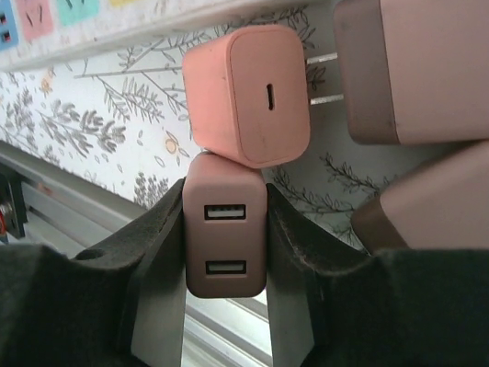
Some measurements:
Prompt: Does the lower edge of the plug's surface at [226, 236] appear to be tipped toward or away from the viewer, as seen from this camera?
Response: Away.

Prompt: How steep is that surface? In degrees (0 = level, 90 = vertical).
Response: 40 deg.

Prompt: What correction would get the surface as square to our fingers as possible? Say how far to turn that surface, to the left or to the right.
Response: Turn it left by 2 deg.

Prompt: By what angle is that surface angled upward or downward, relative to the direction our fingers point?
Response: Up by 42 deg.

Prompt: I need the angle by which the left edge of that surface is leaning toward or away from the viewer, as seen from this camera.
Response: 0 deg.

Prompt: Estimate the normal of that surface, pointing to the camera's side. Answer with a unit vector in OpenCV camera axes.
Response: (0.06, 0.24, -0.97)

